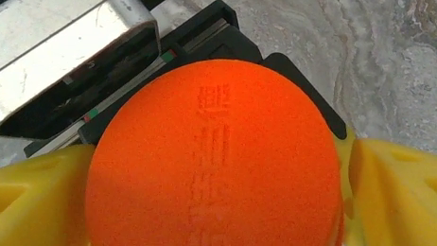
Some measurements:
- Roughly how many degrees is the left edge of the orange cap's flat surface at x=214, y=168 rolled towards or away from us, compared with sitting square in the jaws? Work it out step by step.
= Normal (right, down, forward): (-0.08, -0.35, -0.93)
Line between the fingertips: (1.00, -0.02, -0.02)
Result: 3 deg away from us.
